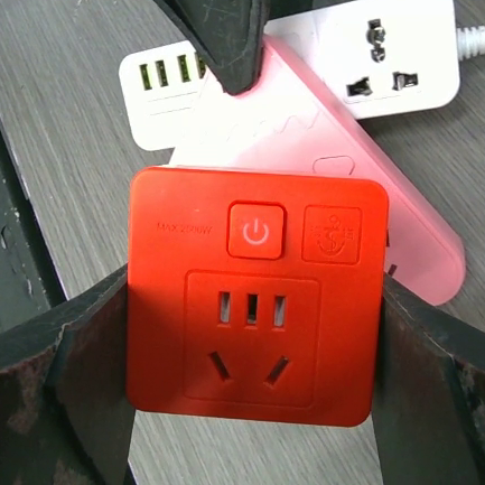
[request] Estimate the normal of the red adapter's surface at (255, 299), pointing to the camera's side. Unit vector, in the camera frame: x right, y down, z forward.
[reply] x=-0.08, y=0.10, z=-0.99
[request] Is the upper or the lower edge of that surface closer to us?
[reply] upper
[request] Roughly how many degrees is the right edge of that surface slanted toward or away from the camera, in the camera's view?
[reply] toward by 3 deg
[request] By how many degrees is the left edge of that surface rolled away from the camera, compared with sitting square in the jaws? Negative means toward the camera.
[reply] 2
